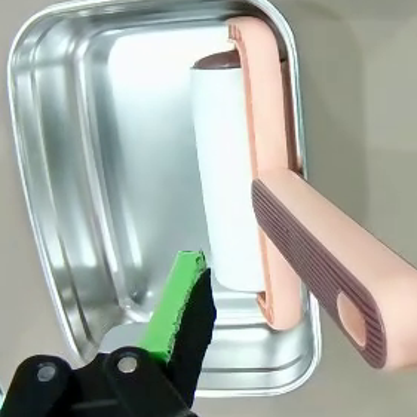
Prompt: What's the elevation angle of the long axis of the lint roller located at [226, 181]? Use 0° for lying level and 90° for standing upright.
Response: 2°.

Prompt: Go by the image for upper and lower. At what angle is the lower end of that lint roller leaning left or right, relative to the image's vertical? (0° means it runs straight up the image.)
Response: Right by 7°.

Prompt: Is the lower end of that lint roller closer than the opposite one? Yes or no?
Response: No.

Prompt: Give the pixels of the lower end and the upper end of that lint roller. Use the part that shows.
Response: [243, 294] and [214, 68]

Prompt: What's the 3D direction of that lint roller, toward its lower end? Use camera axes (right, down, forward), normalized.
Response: [0.13, 0.92, 0.36]

